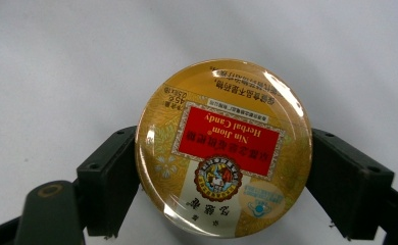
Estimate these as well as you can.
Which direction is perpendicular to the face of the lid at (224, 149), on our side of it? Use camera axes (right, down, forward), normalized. x=0.08, y=0.00, z=-1.00
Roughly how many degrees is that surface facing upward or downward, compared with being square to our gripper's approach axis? 17° up
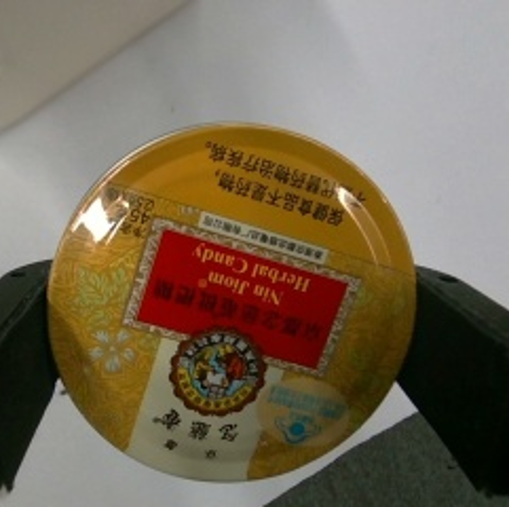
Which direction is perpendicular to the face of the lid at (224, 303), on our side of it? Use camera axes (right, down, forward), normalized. x=0.18, y=0.16, z=-0.97
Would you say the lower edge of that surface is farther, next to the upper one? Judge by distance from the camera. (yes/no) yes
